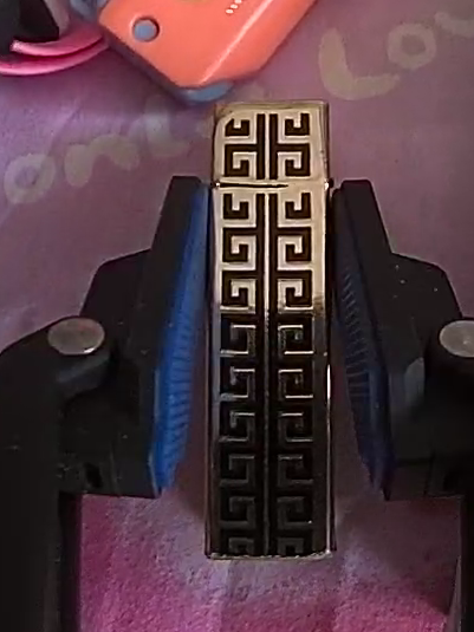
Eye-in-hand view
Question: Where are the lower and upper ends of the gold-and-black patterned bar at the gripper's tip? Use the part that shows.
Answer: 273,558 and 266,103

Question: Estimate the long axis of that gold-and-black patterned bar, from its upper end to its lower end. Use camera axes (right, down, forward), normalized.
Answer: x=0.01, y=1.00, z=-0.04

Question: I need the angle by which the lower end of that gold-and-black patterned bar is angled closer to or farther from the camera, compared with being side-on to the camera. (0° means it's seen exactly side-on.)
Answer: 1 deg closer to the camera

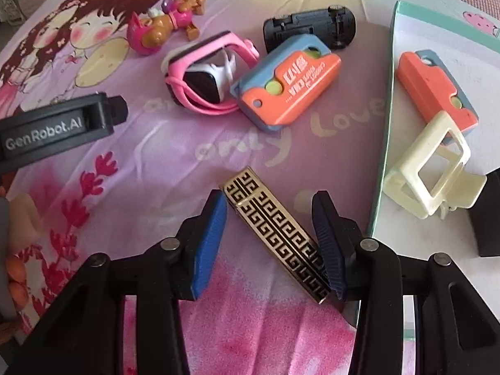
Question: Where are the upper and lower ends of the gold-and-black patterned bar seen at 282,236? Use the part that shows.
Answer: 236,174 and 331,295

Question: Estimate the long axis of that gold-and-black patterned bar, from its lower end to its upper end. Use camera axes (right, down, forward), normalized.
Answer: x=-0.55, y=-0.76, z=0.34

